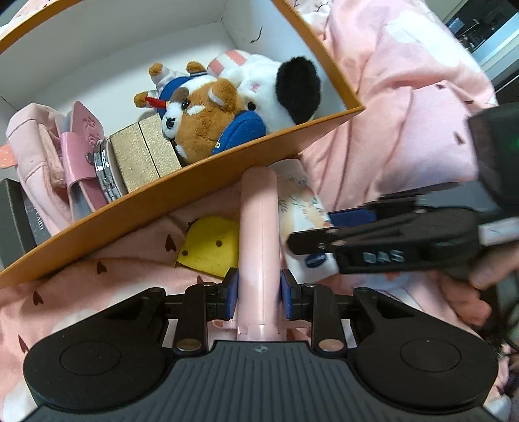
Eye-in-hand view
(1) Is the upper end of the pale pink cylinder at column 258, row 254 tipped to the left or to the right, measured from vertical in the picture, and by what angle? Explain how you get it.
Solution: Ends: upper column 256, row 167; lower column 261, row 341
Result: 1° to the left.
